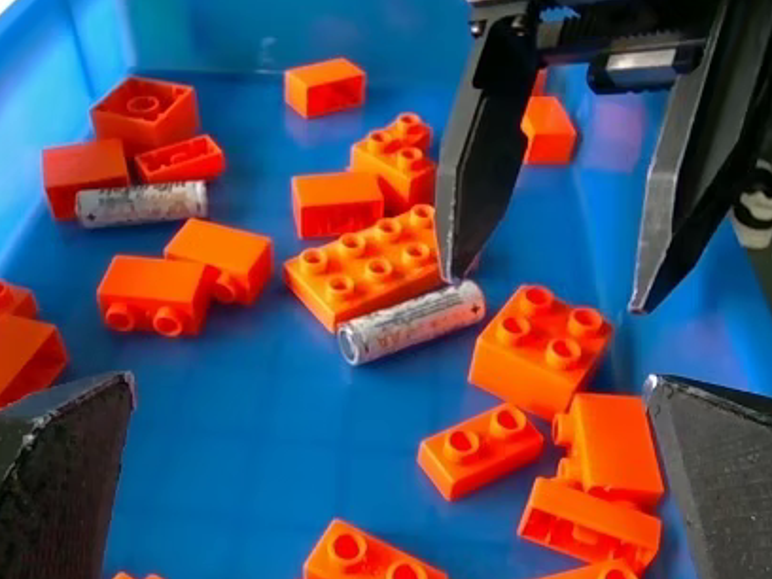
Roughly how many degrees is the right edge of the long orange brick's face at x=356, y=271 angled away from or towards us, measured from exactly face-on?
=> 5° away
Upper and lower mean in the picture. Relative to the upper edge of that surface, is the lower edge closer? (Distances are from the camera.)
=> Yes
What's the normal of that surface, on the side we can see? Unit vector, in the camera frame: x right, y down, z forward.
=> [0.09, -0.75, -0.66]
